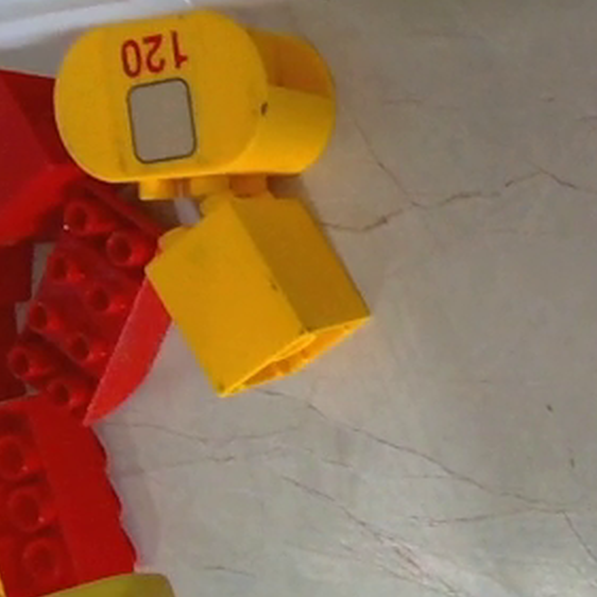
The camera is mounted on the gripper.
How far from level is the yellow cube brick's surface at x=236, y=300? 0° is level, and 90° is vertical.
1 degree
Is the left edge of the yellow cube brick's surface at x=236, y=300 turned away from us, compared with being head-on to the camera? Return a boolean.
true
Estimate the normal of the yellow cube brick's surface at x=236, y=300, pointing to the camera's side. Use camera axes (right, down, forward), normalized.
(-0.54, 0.09, -0.84)
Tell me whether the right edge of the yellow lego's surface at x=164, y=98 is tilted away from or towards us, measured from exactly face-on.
towards us
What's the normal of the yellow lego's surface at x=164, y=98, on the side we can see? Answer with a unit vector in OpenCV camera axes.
(-0.54, 0.12, -0.83)
